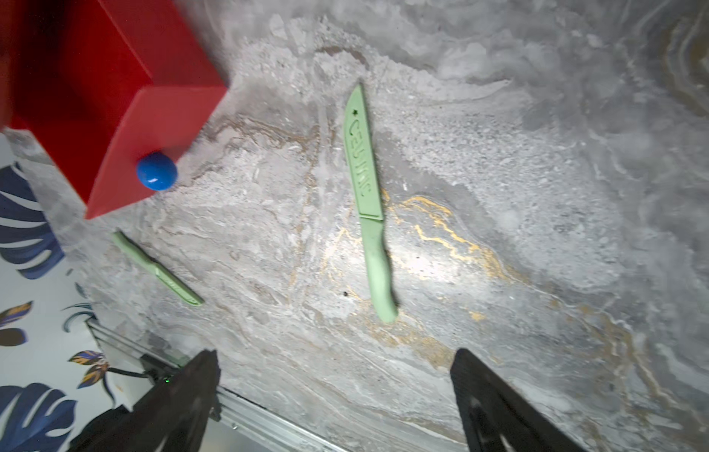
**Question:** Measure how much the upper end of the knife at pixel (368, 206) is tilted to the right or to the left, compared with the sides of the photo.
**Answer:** 8 degrees left.

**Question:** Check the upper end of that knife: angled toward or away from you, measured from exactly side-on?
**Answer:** Toward.

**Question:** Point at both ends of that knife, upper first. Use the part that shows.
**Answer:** (350, 86) and (385, 323)

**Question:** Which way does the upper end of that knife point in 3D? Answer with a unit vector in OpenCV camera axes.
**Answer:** x=-0.17, y=-0.92, z=-0.34

